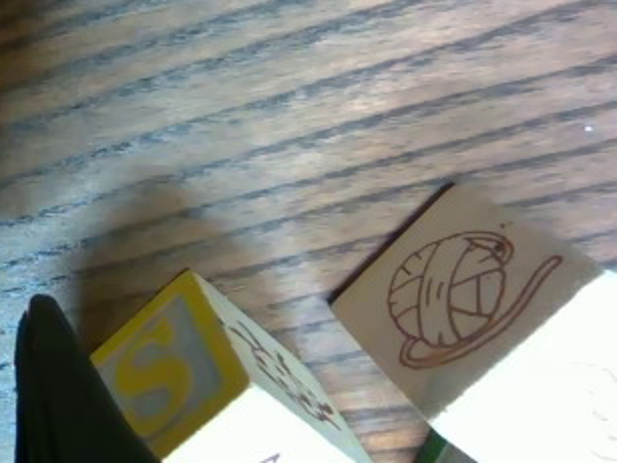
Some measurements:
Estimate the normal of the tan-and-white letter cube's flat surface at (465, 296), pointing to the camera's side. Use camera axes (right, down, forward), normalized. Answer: x=-0.63, y=-0.51, z=-0.59
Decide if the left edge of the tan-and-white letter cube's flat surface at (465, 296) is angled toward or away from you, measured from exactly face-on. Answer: Away
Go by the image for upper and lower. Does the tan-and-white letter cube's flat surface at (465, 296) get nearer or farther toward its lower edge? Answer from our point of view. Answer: Nearer
